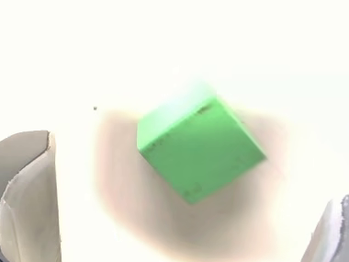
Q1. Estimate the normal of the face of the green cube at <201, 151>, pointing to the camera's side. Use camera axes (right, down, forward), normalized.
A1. [0.07, 0.39, -0.92]

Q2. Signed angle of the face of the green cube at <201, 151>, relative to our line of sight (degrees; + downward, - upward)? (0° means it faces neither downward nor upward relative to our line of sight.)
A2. 26

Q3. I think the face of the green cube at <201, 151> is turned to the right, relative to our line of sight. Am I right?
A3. Yep

